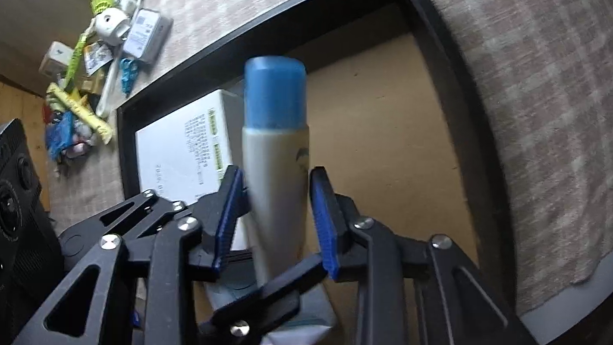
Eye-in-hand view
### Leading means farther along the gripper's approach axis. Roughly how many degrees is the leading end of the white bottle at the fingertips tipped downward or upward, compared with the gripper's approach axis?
upward by 72 degrees

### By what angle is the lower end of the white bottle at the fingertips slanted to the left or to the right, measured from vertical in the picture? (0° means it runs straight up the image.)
to the right by 1 degree

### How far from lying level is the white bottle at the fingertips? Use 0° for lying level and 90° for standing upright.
9 degrees

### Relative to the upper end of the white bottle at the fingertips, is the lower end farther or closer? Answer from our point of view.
farther

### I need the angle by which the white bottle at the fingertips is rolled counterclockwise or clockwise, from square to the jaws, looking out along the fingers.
counterclockwise by 1 degree

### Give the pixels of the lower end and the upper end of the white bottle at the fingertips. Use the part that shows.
x=279, y=285 and x=275, y=56

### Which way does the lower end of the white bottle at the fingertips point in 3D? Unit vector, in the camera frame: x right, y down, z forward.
x=0.01, y=0.98, z=0.20

